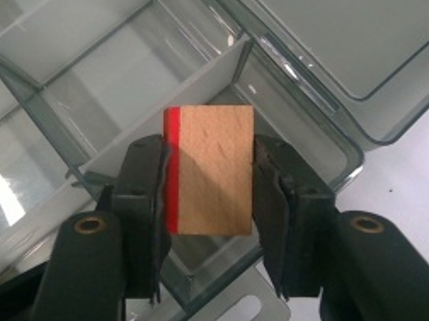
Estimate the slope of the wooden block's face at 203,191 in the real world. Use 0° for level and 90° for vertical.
24 degrees.

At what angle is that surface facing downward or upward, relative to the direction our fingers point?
3 degrees upward.

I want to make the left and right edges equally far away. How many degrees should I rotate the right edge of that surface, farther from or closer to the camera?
Turn it 11 degrees closer to the camera.

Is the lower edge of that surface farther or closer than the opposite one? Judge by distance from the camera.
Farther.

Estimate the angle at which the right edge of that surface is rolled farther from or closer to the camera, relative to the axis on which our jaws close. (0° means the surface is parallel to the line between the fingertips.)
6 degrees farther from the camera.

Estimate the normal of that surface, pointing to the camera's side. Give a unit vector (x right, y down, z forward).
x=0.20, y=0.31, z=-0.93

